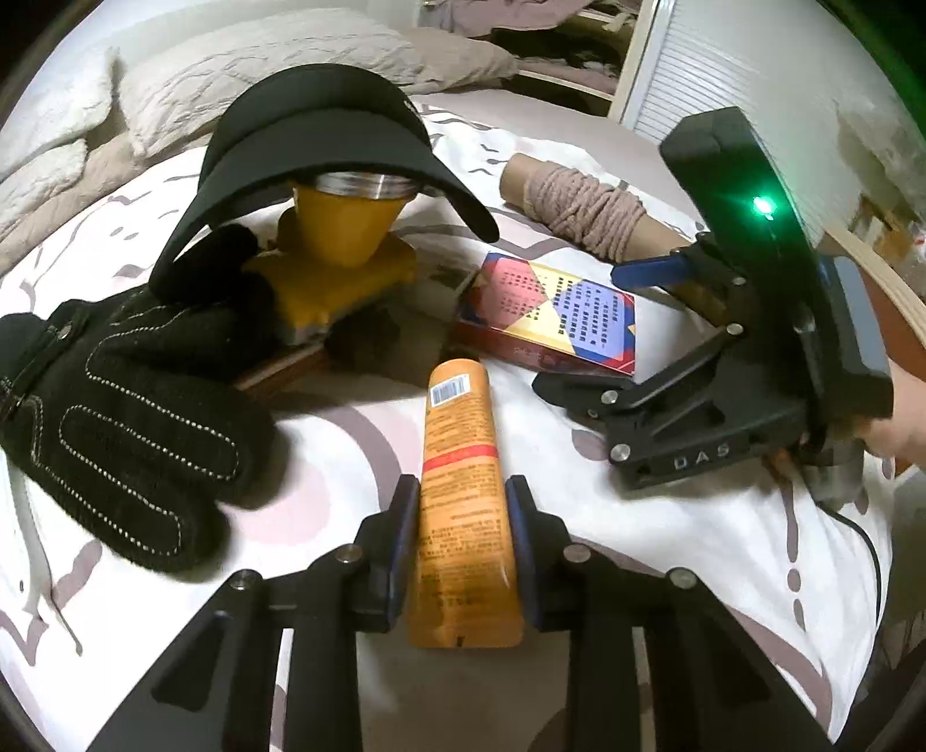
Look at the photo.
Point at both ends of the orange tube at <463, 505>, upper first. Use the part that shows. <459, 358> and <466, 649>
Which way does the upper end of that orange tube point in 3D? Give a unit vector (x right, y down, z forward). (-0.02, -0.70, 0.71)
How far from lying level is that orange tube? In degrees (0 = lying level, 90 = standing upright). 7°
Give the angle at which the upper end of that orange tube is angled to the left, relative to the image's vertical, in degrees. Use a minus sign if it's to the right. 1
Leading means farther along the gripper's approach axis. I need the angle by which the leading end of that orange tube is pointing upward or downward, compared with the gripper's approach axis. Up by 32°
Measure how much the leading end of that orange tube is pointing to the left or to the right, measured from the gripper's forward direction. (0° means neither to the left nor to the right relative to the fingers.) Left by 1°
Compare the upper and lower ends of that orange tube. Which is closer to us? Lower
